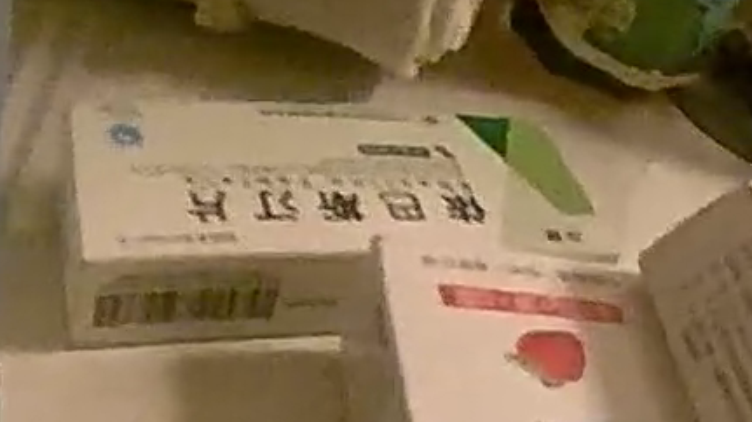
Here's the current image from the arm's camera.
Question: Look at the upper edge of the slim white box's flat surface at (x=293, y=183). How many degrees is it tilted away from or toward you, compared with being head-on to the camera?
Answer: Away by 54 deg.

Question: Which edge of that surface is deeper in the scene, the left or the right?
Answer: Right.

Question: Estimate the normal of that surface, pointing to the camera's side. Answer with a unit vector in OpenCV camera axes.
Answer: x=0.25, y=-0.78, z=-0.57

